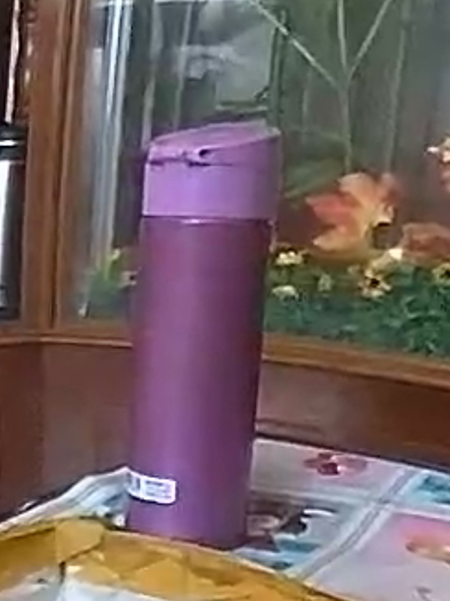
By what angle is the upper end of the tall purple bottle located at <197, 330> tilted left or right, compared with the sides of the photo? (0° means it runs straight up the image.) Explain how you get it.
Ends: upper <217, 120>; lower <181, 545>
Result: 5 degrees right.
